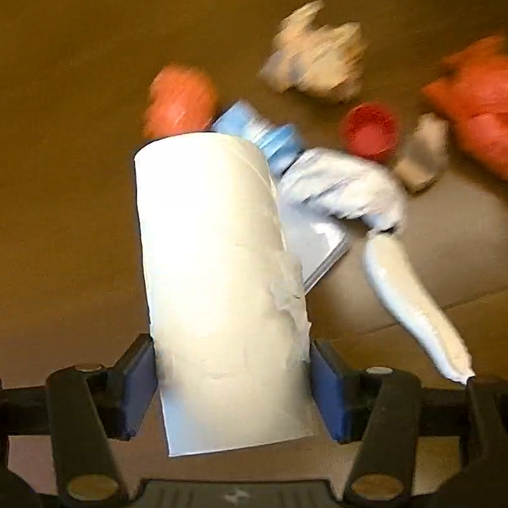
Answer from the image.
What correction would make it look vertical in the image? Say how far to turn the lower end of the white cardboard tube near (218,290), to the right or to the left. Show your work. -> Ends: lower (240,448); upper (197,132)
Result: turn it left by 8°
